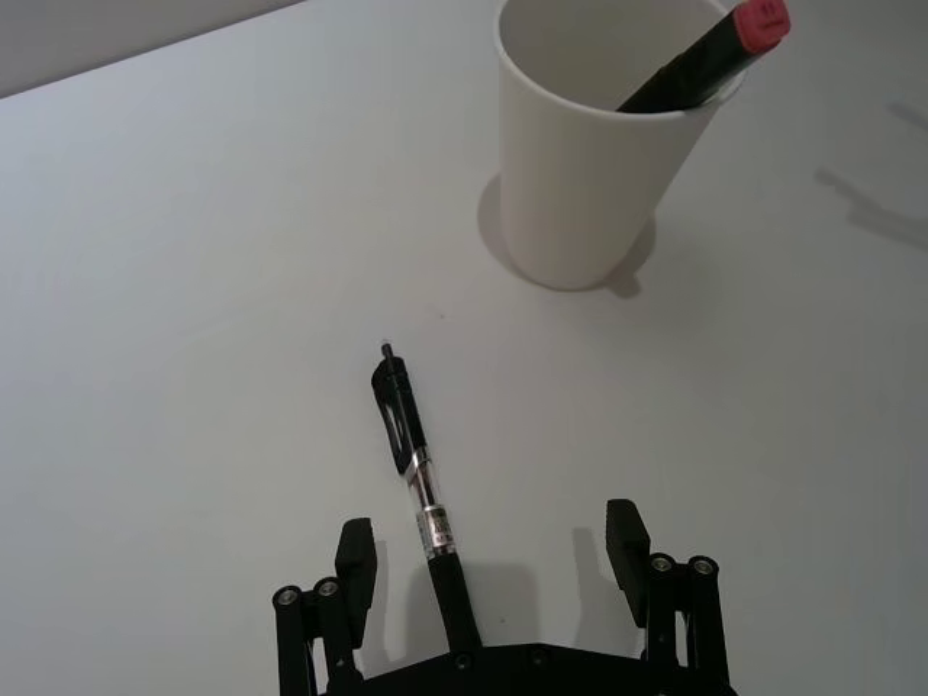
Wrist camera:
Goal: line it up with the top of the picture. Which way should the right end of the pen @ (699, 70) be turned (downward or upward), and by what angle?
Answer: Turn it downward by 32°
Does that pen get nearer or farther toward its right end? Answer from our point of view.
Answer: Nearer
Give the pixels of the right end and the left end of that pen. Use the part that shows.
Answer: (789, 14) and (623, 118)
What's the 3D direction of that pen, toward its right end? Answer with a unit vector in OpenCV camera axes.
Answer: x=0.36, y=-0.02, z=-0.93
